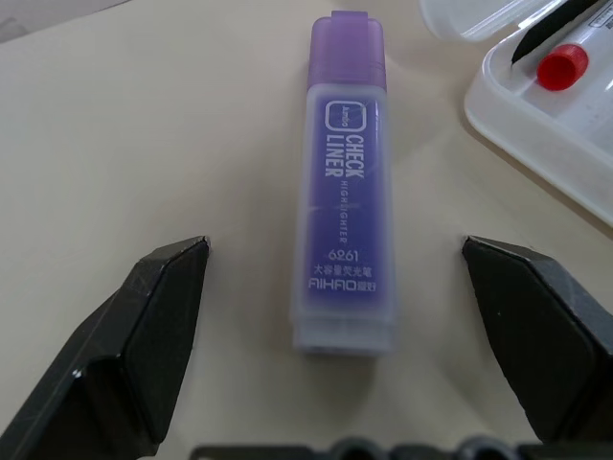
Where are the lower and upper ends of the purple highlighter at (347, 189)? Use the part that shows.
(344, 353) and (350, 11)
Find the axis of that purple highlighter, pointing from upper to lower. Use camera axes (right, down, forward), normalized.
[-0.06, 0.90, -0.44]
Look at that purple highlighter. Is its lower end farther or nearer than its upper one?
nearer
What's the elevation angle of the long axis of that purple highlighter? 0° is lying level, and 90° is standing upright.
2°
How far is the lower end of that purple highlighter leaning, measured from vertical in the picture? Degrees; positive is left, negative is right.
1
